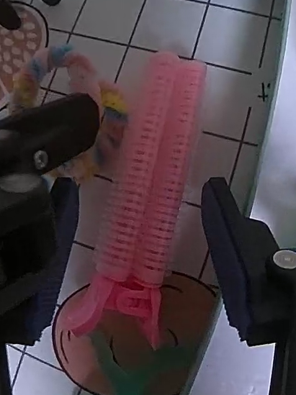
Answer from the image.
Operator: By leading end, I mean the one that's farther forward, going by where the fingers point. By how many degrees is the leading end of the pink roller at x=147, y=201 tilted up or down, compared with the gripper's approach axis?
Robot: 59° up
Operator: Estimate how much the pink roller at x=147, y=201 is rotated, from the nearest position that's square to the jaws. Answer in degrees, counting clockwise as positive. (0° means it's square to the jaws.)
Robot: 16
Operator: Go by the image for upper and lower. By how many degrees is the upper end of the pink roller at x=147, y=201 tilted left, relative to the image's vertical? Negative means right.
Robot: -14
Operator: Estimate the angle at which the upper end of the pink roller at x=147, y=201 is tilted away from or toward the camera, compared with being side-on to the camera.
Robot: 0°
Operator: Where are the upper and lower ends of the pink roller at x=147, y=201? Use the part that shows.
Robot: x=180, y=55 and x=110, y=344
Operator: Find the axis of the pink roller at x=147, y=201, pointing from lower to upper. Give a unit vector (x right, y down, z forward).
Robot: [0.23, -0.97, 0.01]
